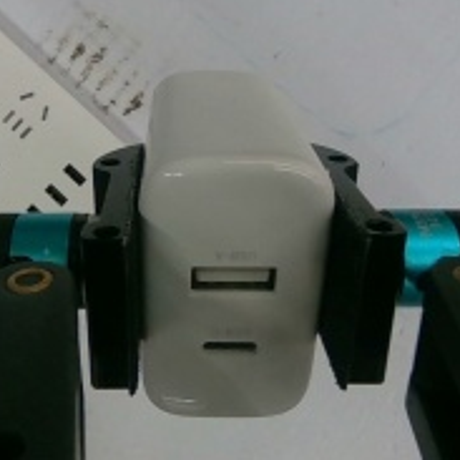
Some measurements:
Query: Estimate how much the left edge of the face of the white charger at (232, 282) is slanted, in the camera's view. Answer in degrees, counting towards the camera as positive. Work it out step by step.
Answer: Normal (right, down, forward): (0.11, 0.45, -0.88)
Result: 8
